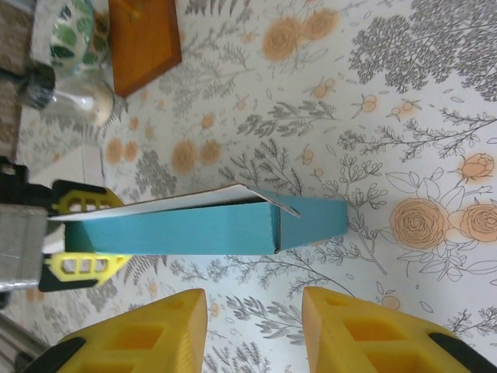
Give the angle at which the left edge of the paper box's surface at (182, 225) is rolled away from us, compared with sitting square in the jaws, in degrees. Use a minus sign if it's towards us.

31

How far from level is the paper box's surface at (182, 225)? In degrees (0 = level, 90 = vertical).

7 degrees.

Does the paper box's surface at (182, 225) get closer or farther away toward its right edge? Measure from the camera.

Closer.

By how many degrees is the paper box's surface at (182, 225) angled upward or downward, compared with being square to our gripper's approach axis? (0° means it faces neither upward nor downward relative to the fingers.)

24 degrees upward.

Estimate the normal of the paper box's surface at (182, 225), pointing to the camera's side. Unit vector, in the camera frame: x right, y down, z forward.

[-0.52, 0.02, -0.85]

